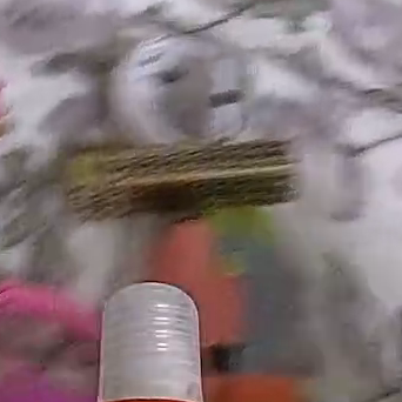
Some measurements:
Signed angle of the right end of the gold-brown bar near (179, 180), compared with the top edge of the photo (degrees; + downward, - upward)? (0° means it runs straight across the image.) -4
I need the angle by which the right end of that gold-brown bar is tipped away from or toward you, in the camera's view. 2° away from me
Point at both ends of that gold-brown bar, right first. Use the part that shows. (295, 173) and (62, 188)
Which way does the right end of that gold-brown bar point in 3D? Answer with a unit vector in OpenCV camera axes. x=1.00, y=-0.06, z=0.06
